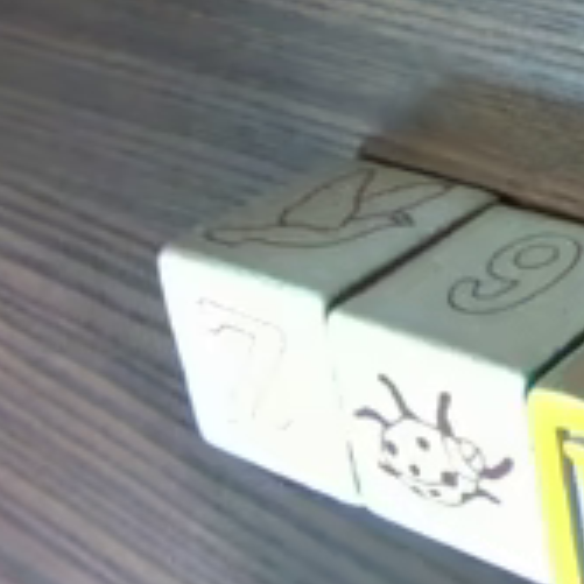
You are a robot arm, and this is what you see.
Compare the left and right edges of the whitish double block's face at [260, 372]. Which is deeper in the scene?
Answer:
The left edge
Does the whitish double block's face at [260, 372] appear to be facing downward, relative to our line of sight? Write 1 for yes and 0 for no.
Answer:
1
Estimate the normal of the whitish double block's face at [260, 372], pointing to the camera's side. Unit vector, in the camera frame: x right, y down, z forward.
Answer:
x=-0.76, y=0.44, z=-0.48
